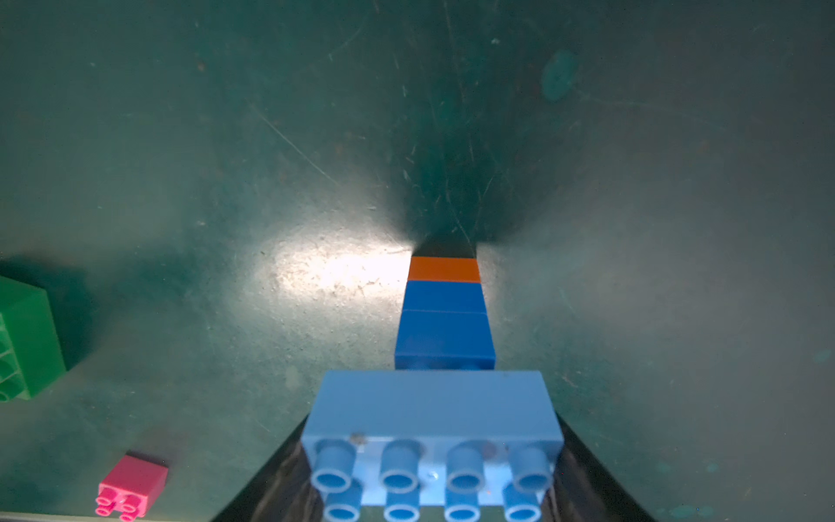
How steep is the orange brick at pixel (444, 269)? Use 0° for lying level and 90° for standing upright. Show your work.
Ends: right (480, 271); left (408, 268)
Axis, left to right (right, down, forward): [1.00, 0.04, -0.05]
Up: [-0.06, 0.46, -0.89]
Result: 1 degree.

